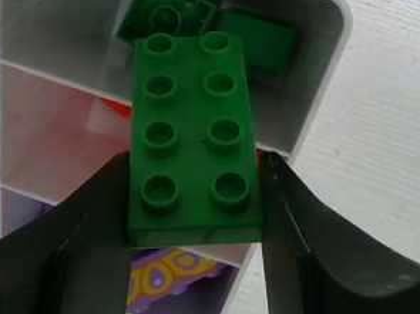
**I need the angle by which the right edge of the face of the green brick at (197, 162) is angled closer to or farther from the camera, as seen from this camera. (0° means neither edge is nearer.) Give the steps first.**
Normal (right, down, forward): [-0.02, -0.58, -0.81]
Result: 3° closer to the camera

